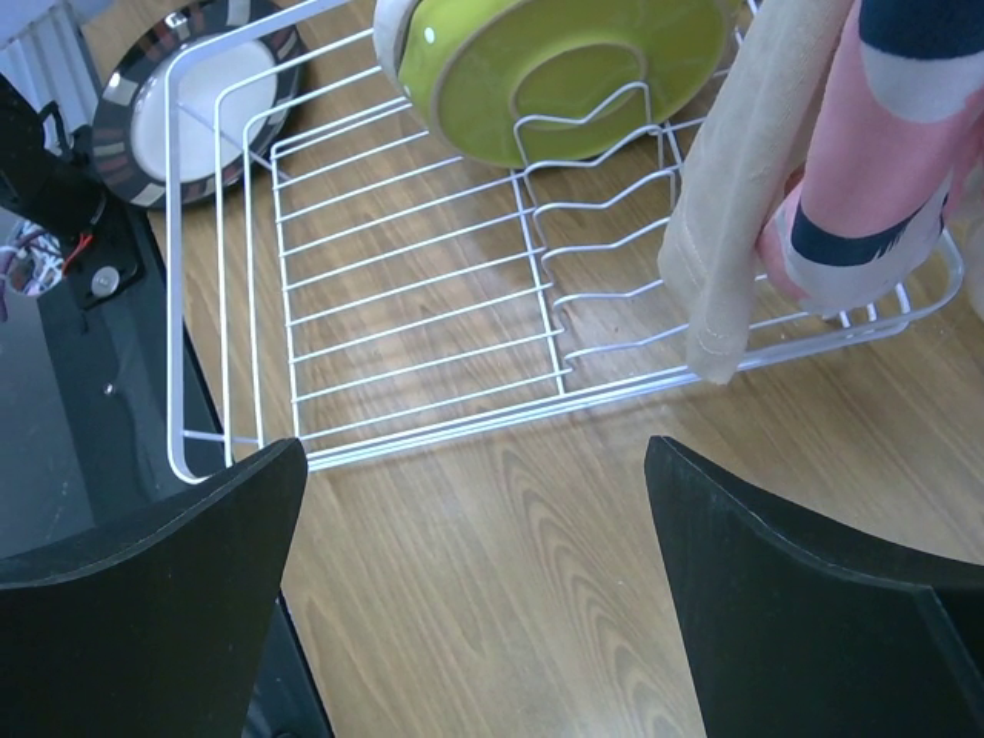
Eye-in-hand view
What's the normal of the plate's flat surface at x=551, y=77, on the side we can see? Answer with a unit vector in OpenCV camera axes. [0.20, 0.96, -0.19]
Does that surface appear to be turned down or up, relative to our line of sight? Down
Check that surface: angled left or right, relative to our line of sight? Right
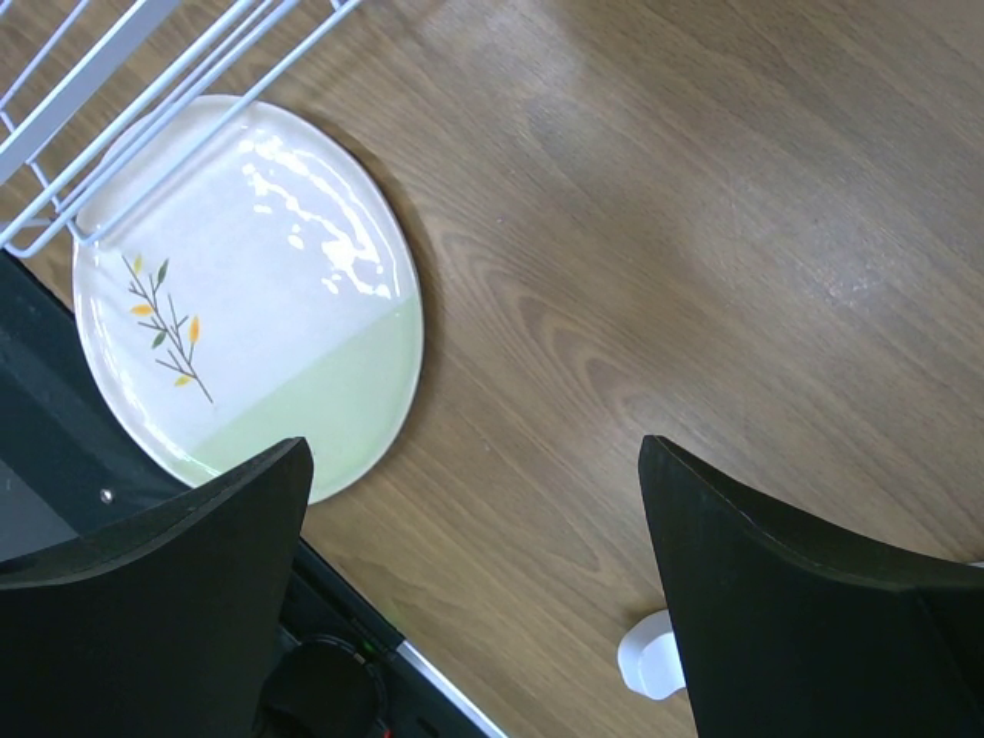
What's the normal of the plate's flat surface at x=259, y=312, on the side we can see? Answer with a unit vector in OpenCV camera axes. [-0.27, 0.22, -0.94]
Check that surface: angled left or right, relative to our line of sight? Left
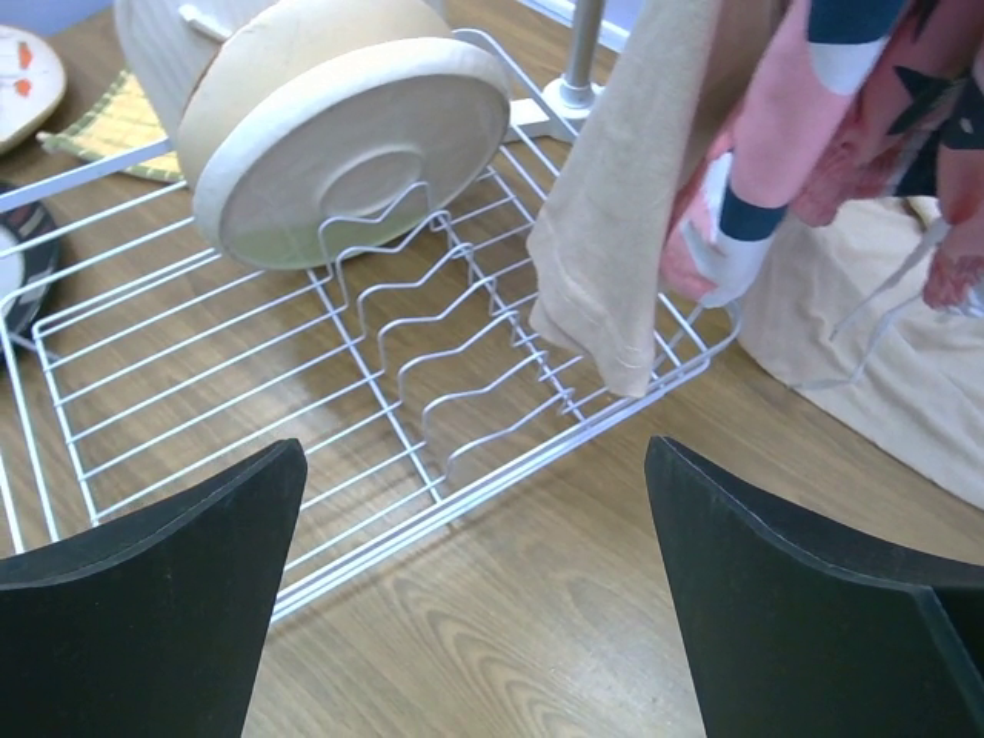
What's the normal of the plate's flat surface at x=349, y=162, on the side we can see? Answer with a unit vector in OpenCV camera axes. [0.50, 0.86, -0.14]
